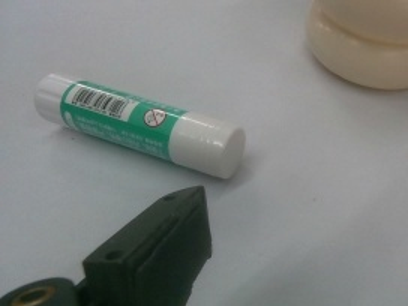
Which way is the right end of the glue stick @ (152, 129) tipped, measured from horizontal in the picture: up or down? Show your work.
Ends: right (241, 157); left (35, 92)
Result: down
